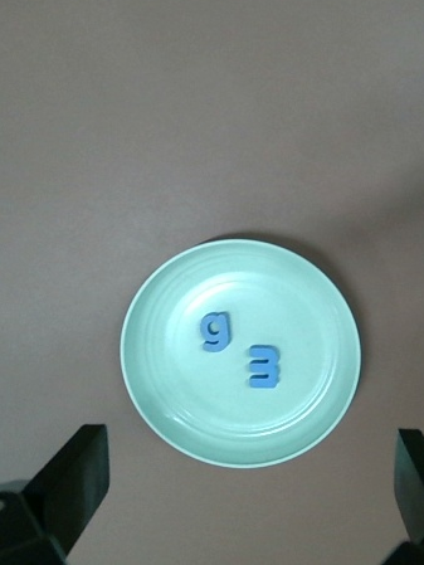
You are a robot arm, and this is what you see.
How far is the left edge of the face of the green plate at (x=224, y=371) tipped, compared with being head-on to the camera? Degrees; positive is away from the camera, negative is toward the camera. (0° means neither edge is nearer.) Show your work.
Normal (right, down, forward): [-0.18, 0.20, -0.96]
Result: 9
